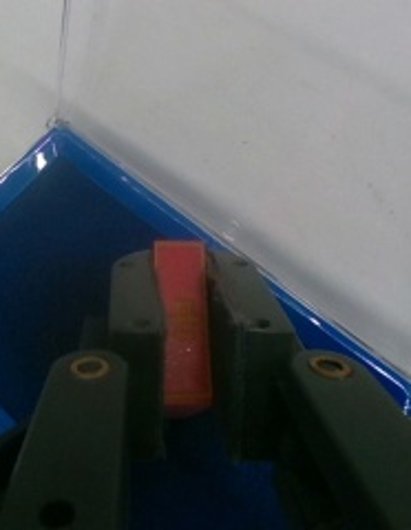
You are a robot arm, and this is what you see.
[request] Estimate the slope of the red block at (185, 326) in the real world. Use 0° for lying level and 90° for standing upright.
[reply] 6°
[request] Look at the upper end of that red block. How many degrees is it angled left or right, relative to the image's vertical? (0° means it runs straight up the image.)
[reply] 4° left
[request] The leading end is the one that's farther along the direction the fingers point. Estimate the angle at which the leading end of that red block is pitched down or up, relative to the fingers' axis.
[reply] 45° up
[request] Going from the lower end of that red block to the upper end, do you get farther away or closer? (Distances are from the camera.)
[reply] farther away
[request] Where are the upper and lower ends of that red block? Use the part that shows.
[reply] (179, 240) and (191, 416)
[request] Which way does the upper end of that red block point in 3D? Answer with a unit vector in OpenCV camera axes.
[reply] (-0.08, -0.89, 0.44)
